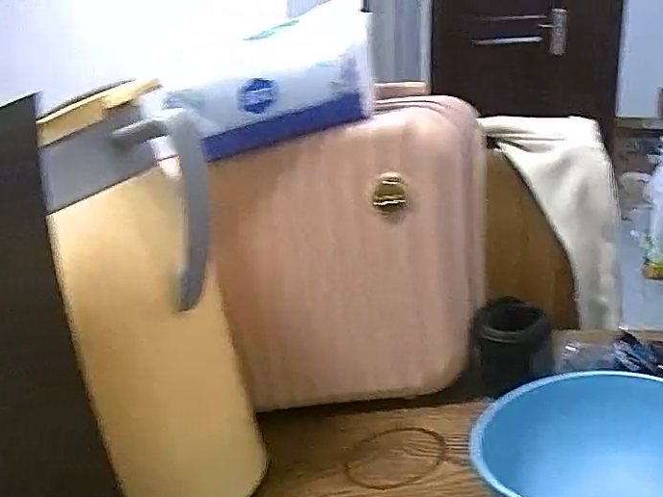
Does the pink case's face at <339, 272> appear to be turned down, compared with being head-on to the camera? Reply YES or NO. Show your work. Normal (right, down, forward): (-0.27, 0.30, -0.91)
Result: YES
